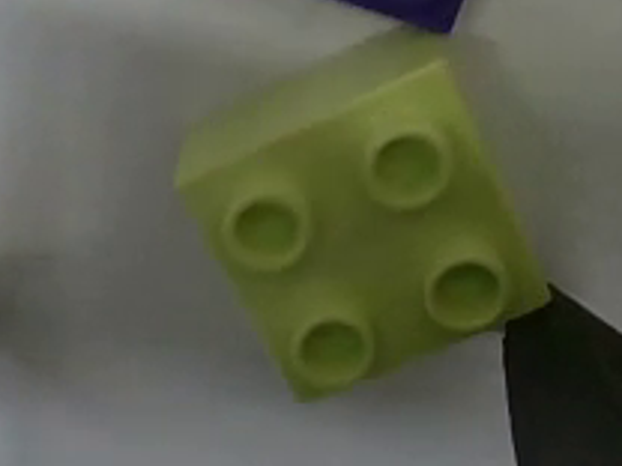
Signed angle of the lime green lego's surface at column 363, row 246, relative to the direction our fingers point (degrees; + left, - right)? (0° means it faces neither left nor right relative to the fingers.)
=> 0
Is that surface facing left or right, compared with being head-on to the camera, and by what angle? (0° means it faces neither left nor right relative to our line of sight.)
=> Right by 4 degrees
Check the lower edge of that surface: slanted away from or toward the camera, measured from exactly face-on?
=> Away
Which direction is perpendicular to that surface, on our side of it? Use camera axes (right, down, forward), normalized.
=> x=0.02, y=0.40, z=-0.92
